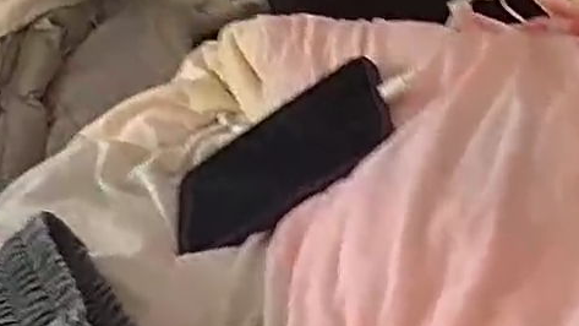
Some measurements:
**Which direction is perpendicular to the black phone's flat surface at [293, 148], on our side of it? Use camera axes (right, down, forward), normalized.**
x=-0.64, y=-0.48, z=-0.60

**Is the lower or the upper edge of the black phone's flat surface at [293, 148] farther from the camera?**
The upper edge

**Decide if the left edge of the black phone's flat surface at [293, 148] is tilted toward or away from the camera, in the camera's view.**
Away from the camera

